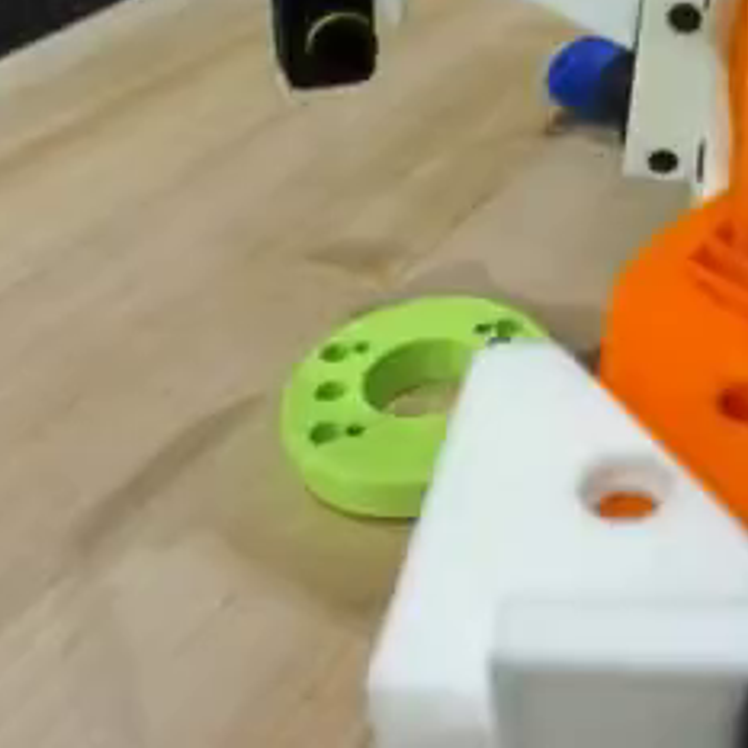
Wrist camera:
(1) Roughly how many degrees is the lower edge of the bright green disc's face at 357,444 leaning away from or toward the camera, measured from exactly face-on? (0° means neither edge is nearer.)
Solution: 46° toward the camera
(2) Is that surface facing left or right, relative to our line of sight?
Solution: left
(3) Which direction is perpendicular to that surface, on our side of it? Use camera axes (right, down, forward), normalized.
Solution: [-0.21, -0.74, -0.64]
